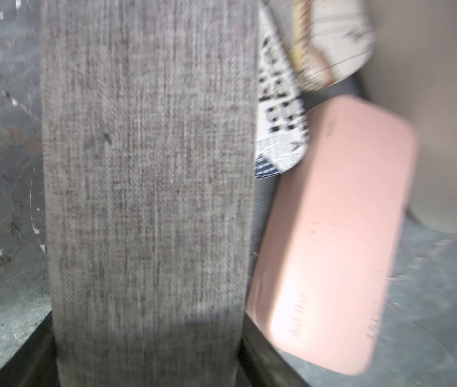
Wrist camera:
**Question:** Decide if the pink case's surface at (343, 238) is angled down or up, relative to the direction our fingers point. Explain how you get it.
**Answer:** Normal (right, down, forward): [0.40, -0.06, -0.92]
Fingers: [-0.31, -0.48, 0.82]
Result: up

